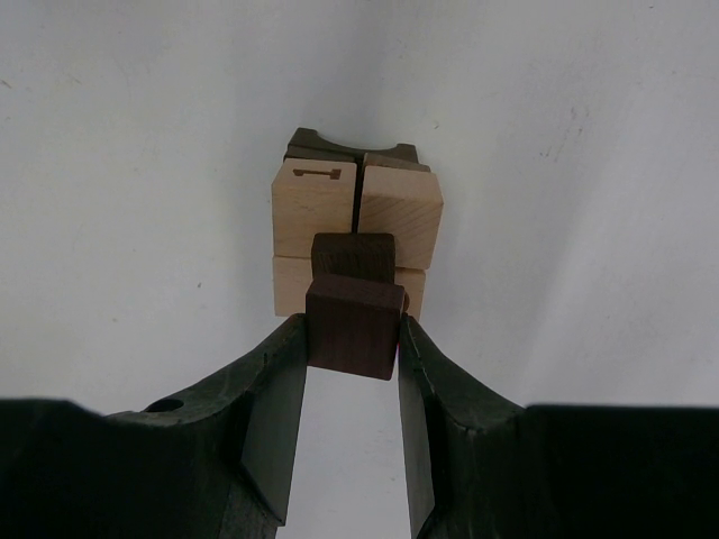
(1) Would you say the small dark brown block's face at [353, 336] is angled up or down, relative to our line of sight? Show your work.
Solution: Normal (right, down, forward): [-0.19, 0.47, -0.86]
Result: down
